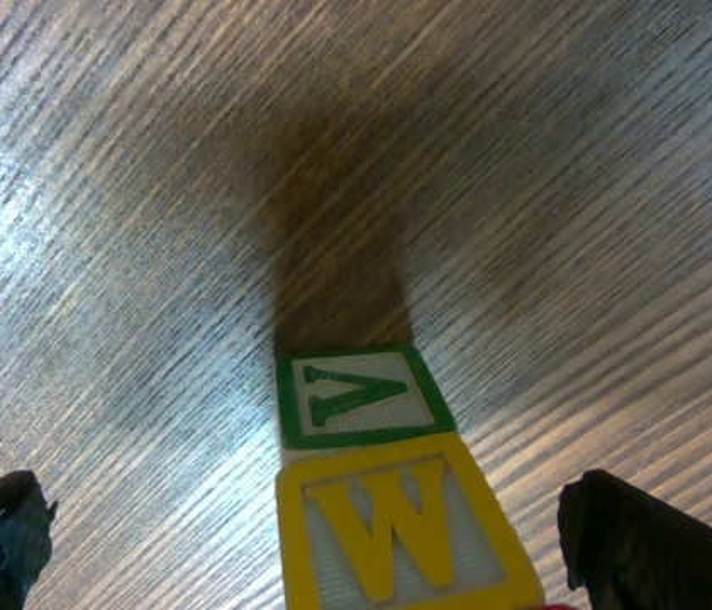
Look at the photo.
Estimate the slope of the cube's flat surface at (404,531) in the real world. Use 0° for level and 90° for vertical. 87 degrees
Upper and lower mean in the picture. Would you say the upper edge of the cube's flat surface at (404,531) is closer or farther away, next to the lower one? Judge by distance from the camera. Farther away
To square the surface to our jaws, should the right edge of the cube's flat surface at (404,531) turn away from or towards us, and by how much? Turn it 1 degree away from us
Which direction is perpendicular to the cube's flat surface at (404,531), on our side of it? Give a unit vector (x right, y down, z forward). (0.03, -0.86, -0.50)
